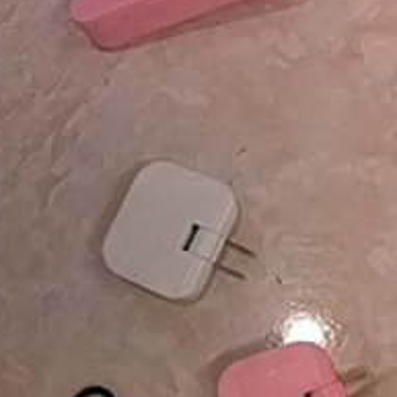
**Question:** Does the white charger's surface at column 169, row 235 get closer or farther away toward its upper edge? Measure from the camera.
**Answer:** Farther away.

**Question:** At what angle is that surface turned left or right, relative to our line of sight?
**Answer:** Left by 14 degrees.

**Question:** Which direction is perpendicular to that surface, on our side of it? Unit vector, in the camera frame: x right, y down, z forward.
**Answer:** x=-0.20, y=-0.27, z=-0.94

